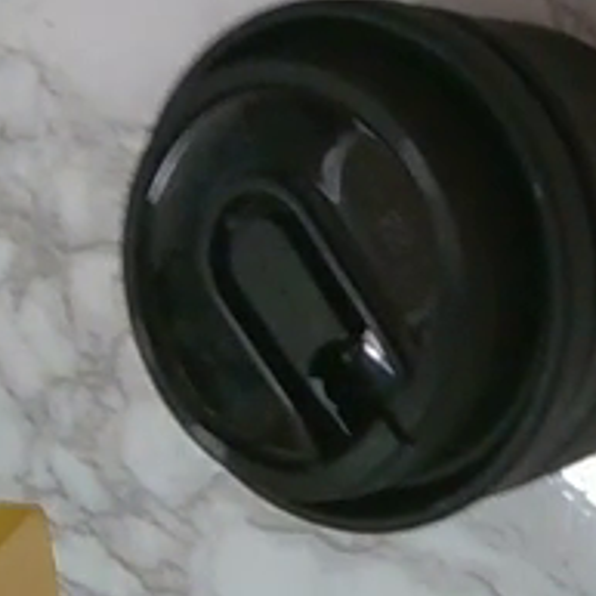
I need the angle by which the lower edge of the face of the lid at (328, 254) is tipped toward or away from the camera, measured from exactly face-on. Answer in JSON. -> {"direction": "away", "degrees": 5}
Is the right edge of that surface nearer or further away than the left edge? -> nearer
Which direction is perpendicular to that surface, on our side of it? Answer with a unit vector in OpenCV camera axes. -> [-0.61, 0.10, -0.79]
